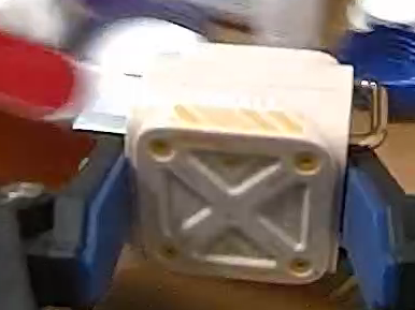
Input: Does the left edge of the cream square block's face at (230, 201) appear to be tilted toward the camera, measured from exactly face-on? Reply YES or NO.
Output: NO
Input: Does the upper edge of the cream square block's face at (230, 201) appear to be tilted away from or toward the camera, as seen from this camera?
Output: toward the camera
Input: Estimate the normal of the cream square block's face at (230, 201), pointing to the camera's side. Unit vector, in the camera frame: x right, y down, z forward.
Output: x=-0.15, y=0.57, z=-0.80
